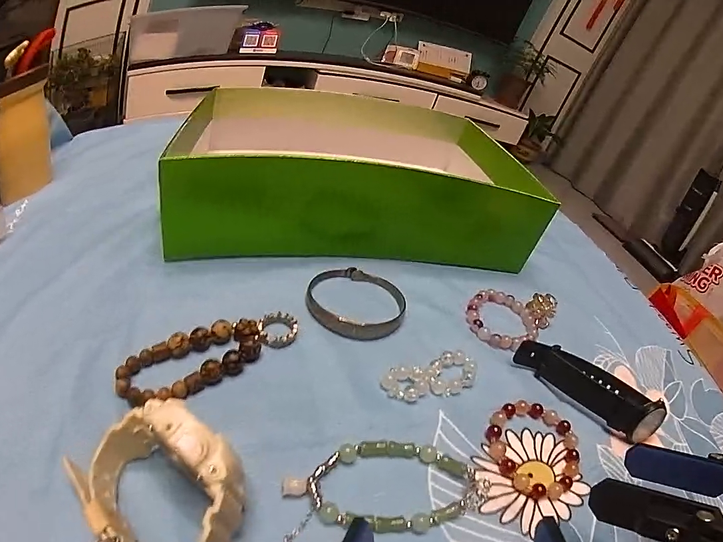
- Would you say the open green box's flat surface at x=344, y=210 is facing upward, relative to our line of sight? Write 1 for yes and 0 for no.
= 0
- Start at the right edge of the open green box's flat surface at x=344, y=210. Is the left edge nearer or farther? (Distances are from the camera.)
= nearer
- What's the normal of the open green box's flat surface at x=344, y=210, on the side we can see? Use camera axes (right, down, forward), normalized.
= (0.18, 0.61, -0.77)
